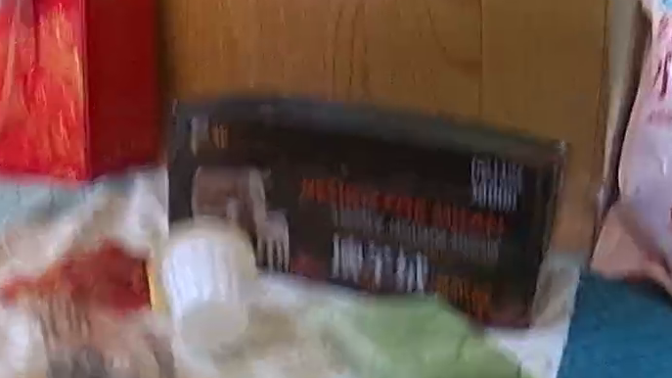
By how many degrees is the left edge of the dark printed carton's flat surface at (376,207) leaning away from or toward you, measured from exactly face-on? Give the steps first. Normal (right, down, forward): [-0.36, 0.14, -0.92]
Result: Away from me by 19°
